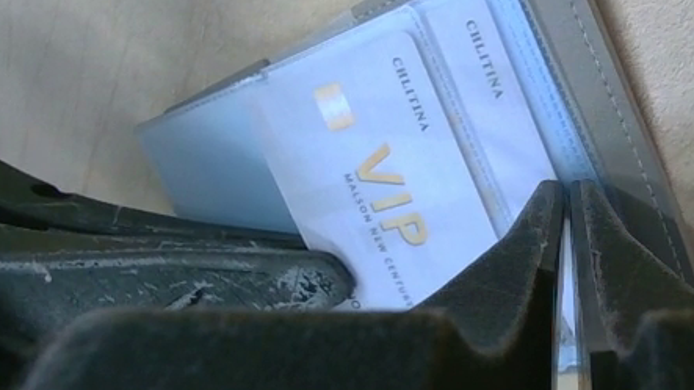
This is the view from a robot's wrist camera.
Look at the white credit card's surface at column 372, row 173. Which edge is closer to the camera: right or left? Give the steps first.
Normal (right, down, forward): x=-0.59, y=0.32, z=-0.74
Result: right
